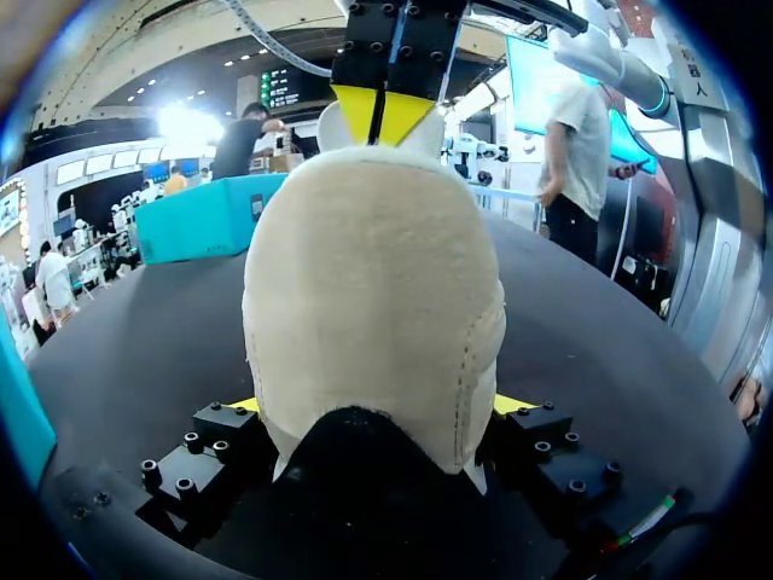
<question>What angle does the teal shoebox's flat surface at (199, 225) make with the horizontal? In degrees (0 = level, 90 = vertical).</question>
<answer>89 degrees</answer>
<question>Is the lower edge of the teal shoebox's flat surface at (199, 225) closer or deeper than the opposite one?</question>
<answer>Deeper</answer>
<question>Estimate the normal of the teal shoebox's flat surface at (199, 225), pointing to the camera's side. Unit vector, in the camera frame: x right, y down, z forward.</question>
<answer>(0.01, 0.46, -0.89)</answer>
